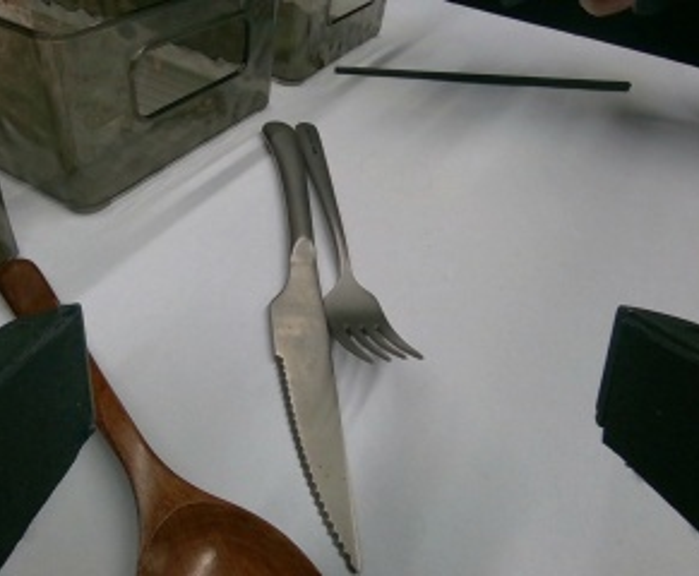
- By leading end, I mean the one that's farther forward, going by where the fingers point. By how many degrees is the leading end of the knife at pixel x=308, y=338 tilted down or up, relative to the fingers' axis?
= up by 29°
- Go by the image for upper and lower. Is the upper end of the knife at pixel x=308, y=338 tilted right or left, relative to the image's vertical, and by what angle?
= left by 6°
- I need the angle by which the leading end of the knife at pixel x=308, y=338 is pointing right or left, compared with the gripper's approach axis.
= left by 4°
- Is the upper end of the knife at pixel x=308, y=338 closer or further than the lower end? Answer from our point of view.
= further
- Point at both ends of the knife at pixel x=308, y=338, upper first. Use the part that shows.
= x=285, y=121 and x=332, y=573
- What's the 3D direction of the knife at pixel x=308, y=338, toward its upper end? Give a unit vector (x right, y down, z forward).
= [-0.13, -0.73, 0.68]
